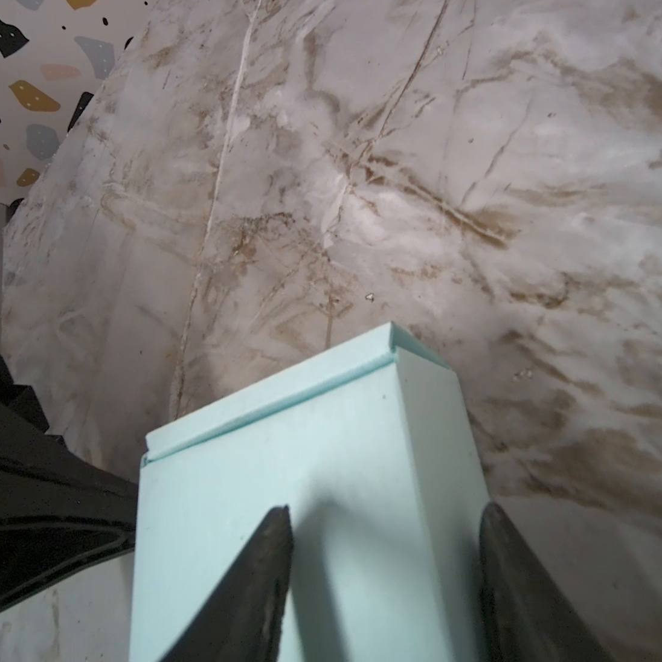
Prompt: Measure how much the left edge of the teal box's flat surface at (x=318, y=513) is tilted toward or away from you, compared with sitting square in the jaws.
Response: 32° away

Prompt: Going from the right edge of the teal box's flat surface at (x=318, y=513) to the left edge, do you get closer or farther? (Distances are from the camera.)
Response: farther

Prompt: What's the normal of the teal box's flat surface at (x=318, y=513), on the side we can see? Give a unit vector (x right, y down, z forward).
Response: [-0.62, -0.26, -0.74]

